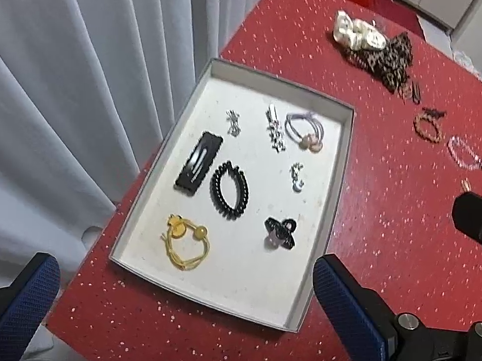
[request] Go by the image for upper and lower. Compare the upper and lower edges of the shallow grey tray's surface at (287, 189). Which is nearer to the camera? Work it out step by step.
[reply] Normal (right, down, forward): x=0.12, y=-0.36, z=-0.93
Result: Lower
